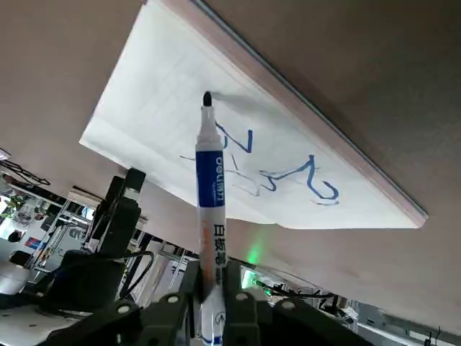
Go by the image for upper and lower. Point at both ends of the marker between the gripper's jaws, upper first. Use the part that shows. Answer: column 206, row 91 and column 216, row 344
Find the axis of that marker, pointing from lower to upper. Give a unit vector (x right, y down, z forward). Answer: x=-0.03, y=-1.00, z=-0.06
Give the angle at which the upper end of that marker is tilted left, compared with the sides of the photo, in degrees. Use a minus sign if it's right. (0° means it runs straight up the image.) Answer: 2
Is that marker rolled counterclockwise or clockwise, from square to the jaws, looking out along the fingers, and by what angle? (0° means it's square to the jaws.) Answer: 1° counterclockwise
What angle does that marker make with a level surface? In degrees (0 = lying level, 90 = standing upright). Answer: 56°
